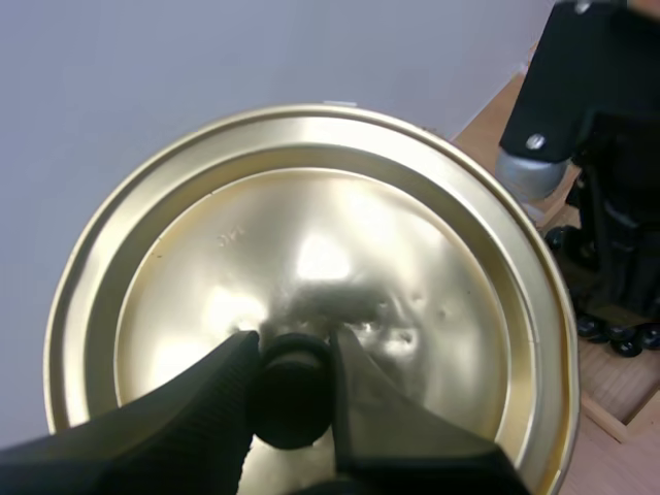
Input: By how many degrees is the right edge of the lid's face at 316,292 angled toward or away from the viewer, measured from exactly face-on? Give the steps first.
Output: Normal (right, down, forward): (-0.09, 0.01, -1.00)
Result: toward the viewer by 7 degrees
